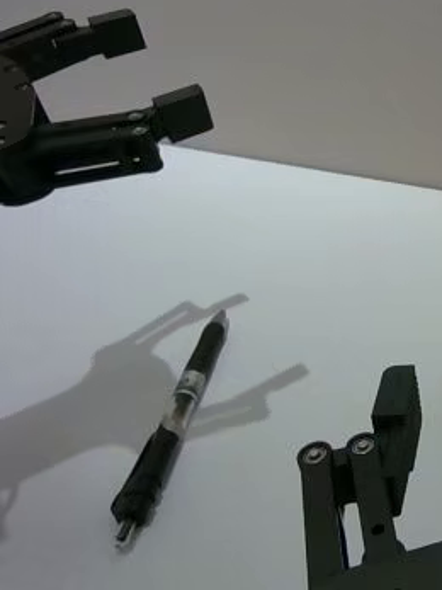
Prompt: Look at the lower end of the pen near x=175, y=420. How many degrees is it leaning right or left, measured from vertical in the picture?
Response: 25 degrees left

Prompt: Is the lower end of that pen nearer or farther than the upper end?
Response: nearer

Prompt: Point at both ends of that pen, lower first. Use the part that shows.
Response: x=115, y=546 and x=225, y=312

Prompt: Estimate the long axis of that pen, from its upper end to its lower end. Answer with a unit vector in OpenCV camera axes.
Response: x=-0.25, y=0.57, z=-0.78

